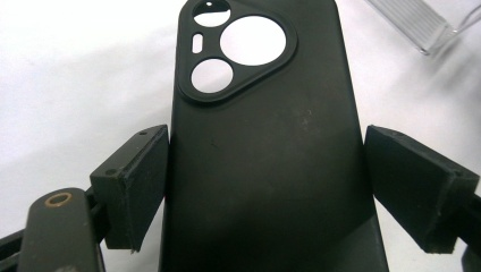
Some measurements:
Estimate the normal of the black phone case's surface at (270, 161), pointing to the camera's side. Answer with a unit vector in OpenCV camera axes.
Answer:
x=-0.06, y=-0.33, z=-0.94
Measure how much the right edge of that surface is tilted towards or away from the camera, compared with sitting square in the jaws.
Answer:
Towards by 4 degrees
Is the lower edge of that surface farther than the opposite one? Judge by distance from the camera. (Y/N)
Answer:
N
